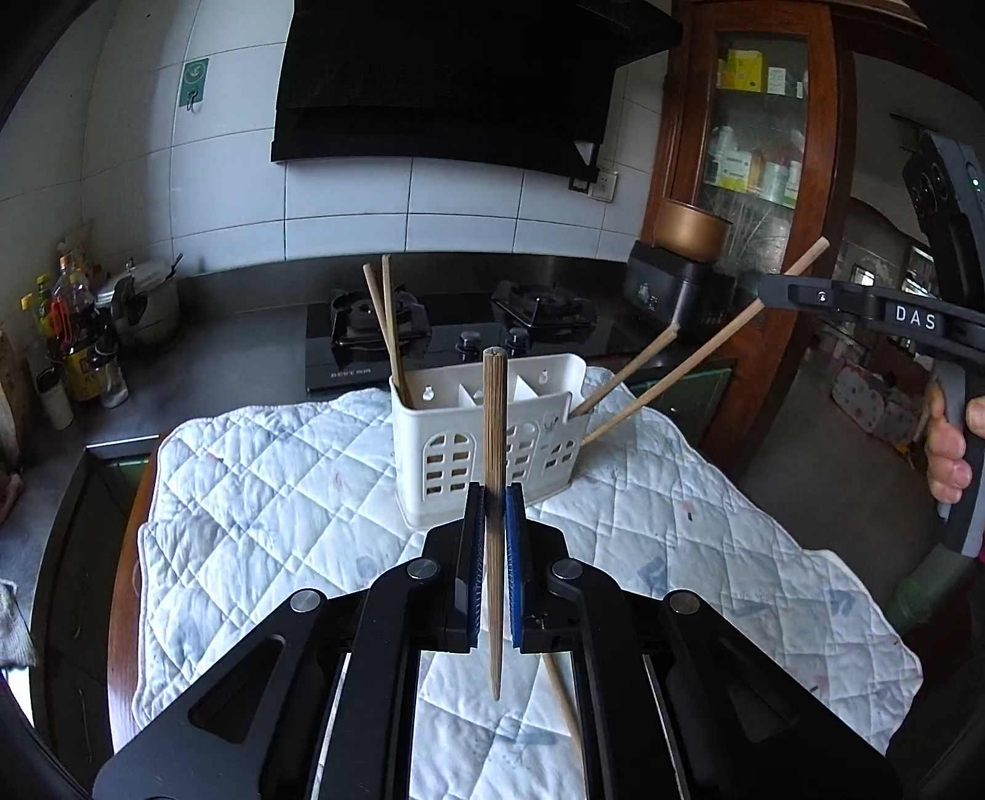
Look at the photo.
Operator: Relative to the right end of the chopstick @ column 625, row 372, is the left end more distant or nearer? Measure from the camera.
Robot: More distant
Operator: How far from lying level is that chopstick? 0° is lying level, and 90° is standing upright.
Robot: 61°
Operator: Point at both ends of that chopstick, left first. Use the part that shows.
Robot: column 572, row 417 and column 678, row 326
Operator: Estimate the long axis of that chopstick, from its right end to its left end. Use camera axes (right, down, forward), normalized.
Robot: (-0.47, 0.52, 0.71)
